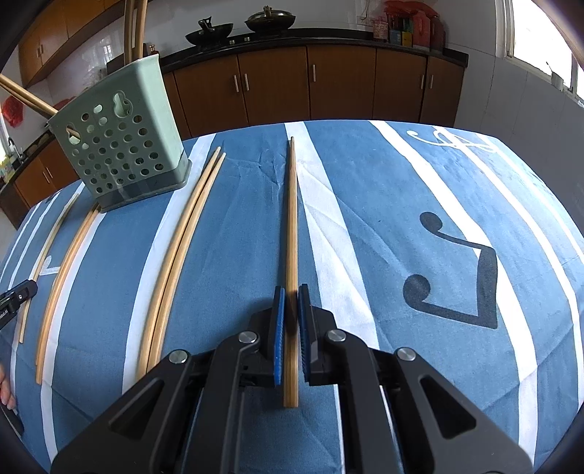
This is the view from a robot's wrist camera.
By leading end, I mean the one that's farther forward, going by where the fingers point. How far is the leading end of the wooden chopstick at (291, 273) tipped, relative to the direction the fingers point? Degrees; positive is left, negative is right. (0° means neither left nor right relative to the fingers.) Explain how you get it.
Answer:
Ends: upper (293, 136); lower (290, 407)
Axis, lower to upper (right, down, forward): x=0.01, y=-0.75, z=0.66
Fingers: x=0.00, y=-0.26, z=0.97
Result: -1
